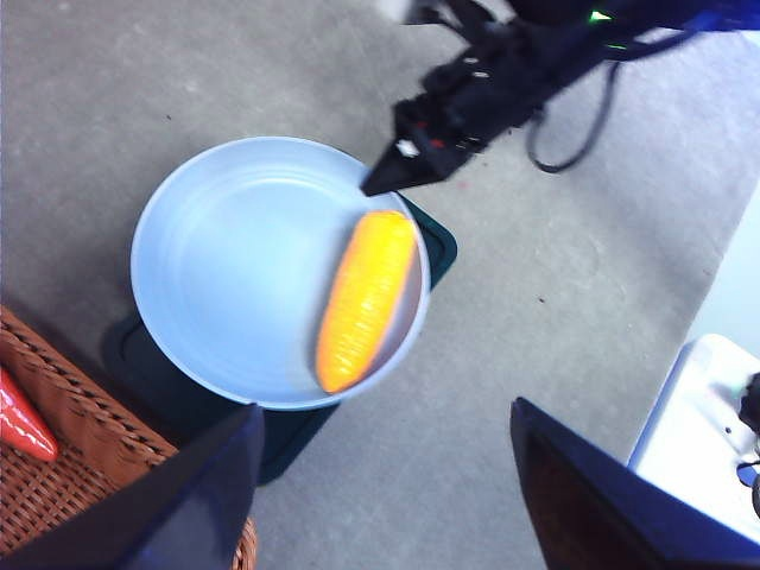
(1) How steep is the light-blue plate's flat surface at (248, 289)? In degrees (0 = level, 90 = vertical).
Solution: 4°
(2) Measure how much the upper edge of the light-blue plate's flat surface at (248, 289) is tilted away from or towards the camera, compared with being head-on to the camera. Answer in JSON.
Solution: {"direction": "away", "degrees": 20}
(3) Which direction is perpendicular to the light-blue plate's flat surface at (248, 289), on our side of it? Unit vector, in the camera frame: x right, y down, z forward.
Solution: [0.20, -0.35, -0.92]
